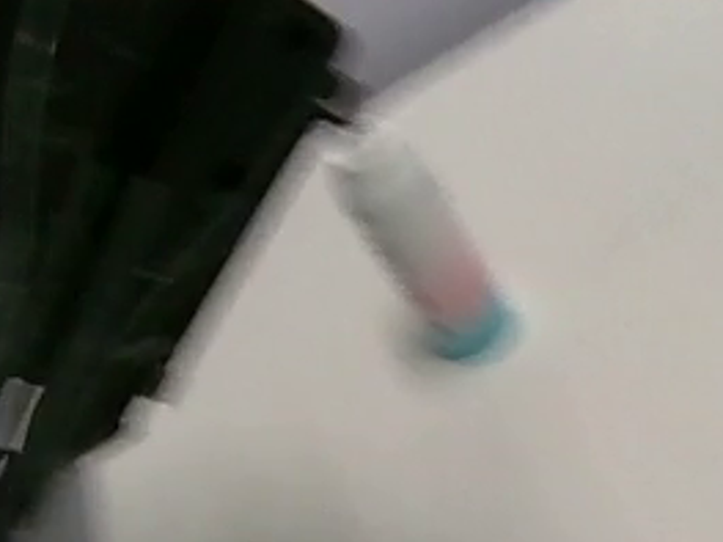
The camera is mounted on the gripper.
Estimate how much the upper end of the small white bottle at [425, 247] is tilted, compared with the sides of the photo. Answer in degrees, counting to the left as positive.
31
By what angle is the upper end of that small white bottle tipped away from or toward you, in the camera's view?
34° toward
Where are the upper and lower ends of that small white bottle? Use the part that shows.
[357, 136] and [490, 354]
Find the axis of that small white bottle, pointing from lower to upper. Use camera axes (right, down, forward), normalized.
[-0.48, -0.70, -0.53]
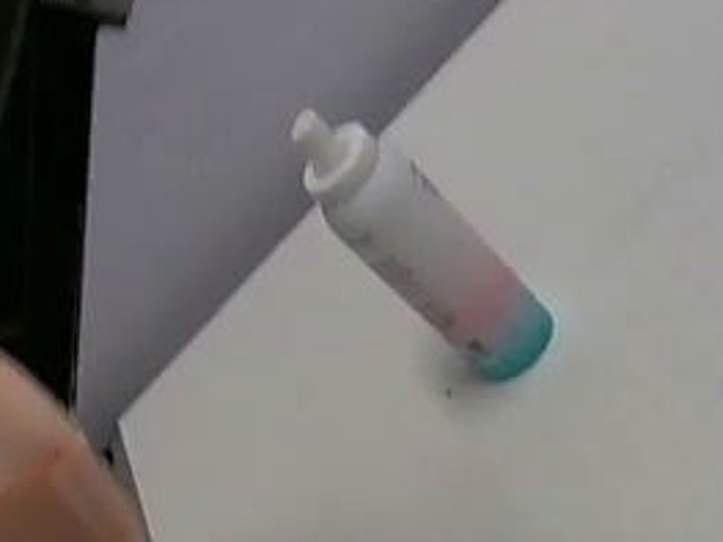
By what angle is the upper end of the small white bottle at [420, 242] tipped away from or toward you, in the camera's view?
26° toward
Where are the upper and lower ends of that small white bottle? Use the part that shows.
[296, 119] and [536, 359]
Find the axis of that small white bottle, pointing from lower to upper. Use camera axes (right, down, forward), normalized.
[-0.68, -0.61, -0.41]
